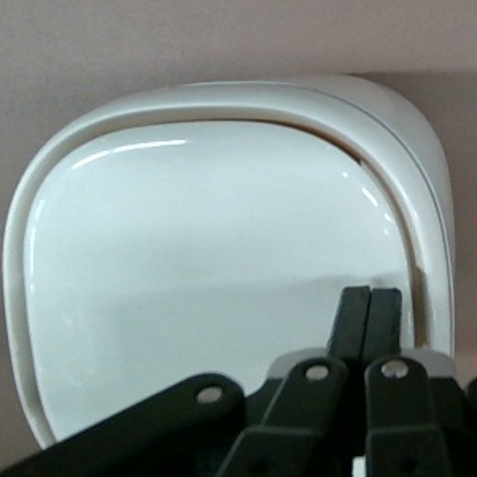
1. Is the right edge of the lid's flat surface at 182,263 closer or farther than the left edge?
Closer.
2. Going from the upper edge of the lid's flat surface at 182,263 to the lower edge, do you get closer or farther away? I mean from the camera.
Farther away.
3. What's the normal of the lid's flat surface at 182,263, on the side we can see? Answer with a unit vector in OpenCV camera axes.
[-0.33, 0.31, -0.89]
